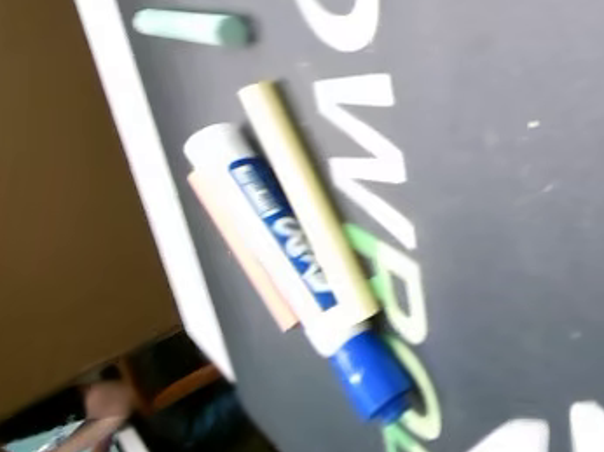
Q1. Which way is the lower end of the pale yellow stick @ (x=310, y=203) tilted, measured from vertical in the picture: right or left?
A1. Right.

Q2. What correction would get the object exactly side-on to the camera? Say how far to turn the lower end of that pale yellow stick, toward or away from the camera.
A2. Turn it 3 degrees away from the camera.

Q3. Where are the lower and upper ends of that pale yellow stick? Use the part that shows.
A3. (x=366, y=318) and (x=251, y=85)

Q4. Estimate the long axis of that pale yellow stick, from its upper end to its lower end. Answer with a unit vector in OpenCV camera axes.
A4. x=0.43, y=0.90, z=-0.02

